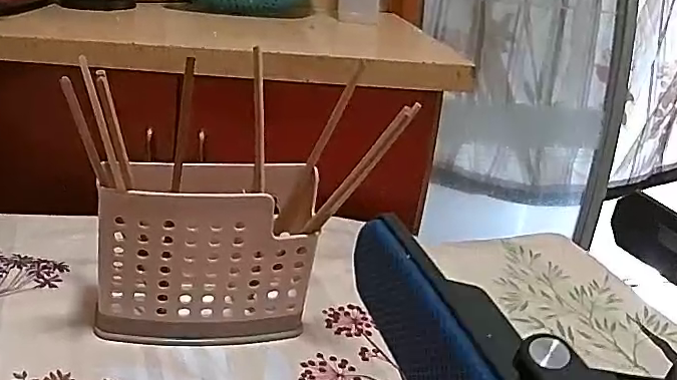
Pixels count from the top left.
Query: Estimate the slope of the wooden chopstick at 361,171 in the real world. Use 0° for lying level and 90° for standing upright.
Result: 59 degrees.
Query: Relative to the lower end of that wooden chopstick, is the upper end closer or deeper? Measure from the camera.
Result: Closer.
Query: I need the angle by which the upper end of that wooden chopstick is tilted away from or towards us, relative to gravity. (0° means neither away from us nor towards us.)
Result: Towards us by 13 degrees.
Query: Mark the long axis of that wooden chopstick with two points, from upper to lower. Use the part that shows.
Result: 416,103 and 303,237
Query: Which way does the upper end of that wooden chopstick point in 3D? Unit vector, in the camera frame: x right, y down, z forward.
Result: (0.56, -0.64, -0.52)
